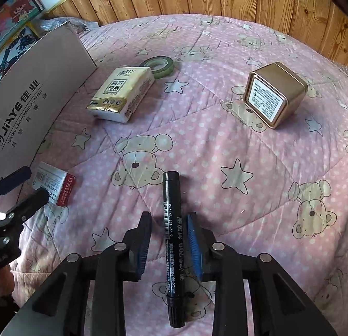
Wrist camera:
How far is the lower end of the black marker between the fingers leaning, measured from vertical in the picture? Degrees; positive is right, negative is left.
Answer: 2
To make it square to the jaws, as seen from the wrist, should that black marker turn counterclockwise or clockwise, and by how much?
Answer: Turn it 3° clockwise
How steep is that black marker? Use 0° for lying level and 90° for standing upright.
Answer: 0°
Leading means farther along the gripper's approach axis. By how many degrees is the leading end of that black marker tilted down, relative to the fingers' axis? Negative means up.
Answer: -57
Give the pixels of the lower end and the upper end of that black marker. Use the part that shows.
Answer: <176, 328> and <171, 171>
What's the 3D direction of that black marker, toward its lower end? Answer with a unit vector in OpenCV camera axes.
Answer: [0.05, 0.94, -0.35]
